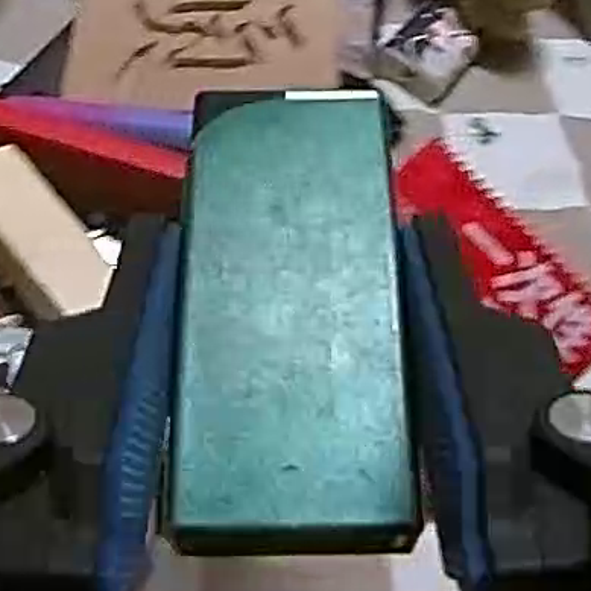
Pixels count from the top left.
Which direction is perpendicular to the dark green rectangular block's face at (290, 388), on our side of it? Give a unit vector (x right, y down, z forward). (-0.12, -0.50, -0.85)
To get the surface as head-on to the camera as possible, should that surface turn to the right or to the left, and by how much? Turn it 8° to the right.
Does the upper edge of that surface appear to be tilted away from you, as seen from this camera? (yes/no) Yes.
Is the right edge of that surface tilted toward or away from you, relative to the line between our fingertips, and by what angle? 8° toward me.
